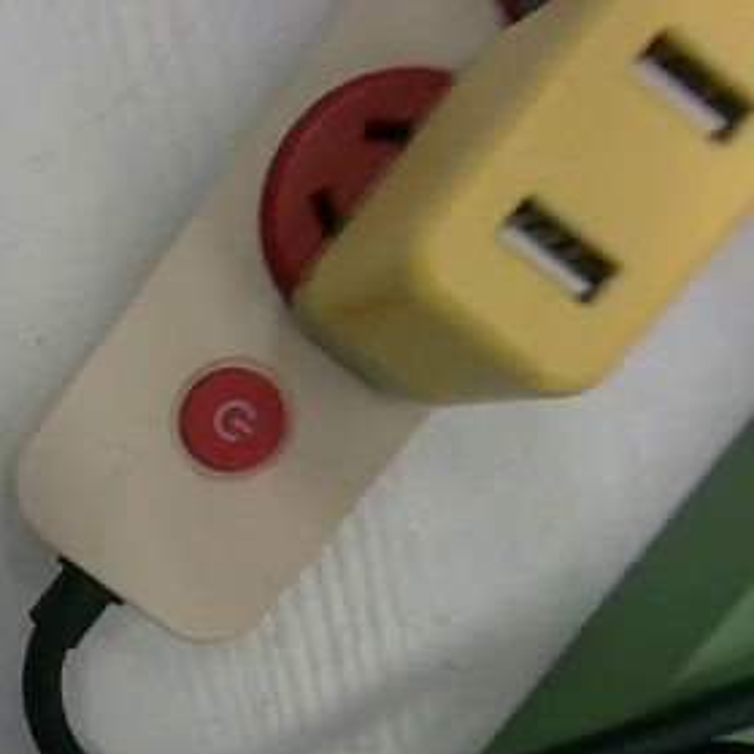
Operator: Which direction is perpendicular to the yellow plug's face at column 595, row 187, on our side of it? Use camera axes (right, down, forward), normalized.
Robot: x=0.30, y=-0.04, z=-0.95
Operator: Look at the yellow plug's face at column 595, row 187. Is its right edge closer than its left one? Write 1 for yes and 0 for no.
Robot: 0
